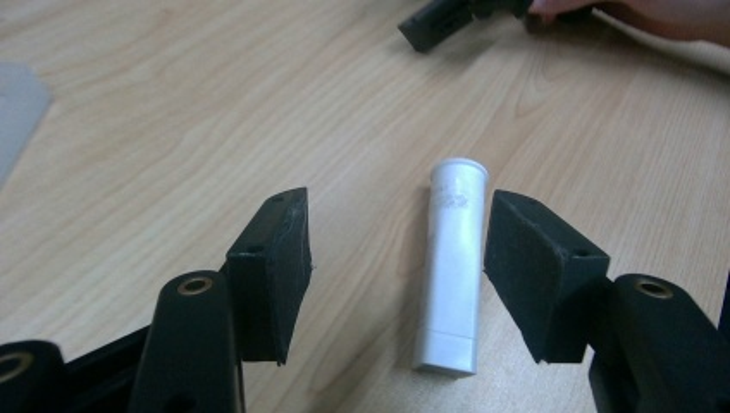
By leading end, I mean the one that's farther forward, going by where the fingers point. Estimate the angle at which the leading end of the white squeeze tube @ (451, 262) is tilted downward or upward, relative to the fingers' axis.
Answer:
43 deg upward
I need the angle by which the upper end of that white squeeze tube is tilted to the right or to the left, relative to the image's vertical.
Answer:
3 deg to the right
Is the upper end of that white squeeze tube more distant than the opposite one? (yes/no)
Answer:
yes
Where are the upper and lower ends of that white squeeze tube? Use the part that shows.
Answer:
(457, 159) and (444, 373)
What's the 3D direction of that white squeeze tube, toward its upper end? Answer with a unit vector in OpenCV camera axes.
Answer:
[0.16, -0.86, 0.48]
